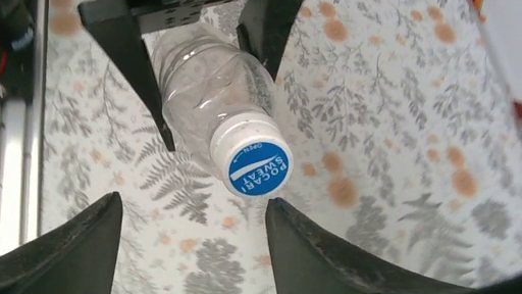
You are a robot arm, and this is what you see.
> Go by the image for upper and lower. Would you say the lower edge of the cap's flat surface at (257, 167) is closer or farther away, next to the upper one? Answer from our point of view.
Farther away.
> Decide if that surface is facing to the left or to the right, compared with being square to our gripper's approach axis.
To the right.
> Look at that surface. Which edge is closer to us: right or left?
The left edge.
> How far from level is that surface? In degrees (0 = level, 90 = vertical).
47 degrees.
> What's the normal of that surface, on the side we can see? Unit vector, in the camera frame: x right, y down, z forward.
(0.30, 0.43, -0.85)
